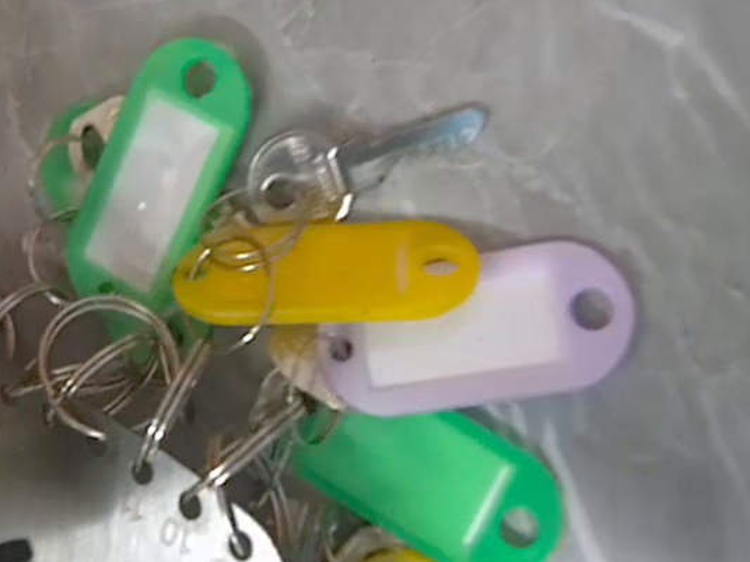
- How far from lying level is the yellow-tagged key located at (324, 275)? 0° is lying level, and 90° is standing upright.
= 4°
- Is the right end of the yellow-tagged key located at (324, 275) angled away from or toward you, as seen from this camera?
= toward
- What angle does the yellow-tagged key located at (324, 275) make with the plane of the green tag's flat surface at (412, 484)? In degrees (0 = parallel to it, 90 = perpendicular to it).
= 3°
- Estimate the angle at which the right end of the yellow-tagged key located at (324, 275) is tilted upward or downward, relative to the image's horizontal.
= up by 4°
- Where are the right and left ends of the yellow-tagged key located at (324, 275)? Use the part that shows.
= (479, 265) and (173, 285)
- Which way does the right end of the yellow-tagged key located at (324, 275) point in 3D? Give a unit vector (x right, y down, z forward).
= (0.99, -0.06, -0.10)
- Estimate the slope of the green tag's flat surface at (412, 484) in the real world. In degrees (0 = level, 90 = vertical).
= 2°
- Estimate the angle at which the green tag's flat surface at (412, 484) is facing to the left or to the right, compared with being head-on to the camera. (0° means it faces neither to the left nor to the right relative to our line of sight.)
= left by 7°
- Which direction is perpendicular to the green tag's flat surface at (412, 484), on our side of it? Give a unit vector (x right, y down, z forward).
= (-0.16, 0.05, -0.99)
